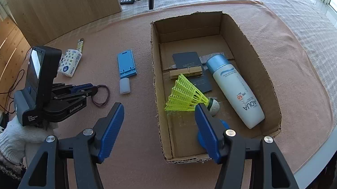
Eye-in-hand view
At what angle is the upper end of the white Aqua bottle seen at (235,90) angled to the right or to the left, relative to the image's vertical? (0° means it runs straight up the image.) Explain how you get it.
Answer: Ends: upper (211,57); lower (257,124)
Result: 34° left
